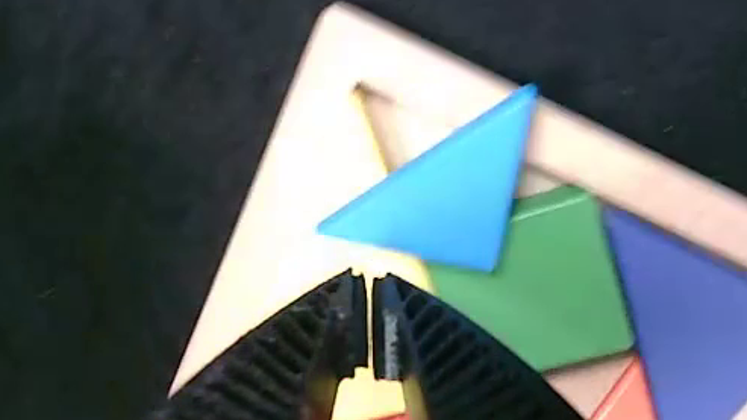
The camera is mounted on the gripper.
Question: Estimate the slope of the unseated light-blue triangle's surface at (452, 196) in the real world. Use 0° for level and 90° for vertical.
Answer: 2 degrees.

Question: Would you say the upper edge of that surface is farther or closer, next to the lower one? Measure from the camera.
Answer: Closer.

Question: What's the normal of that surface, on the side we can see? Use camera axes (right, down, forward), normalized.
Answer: (-0.15, 0.34, -0.93)

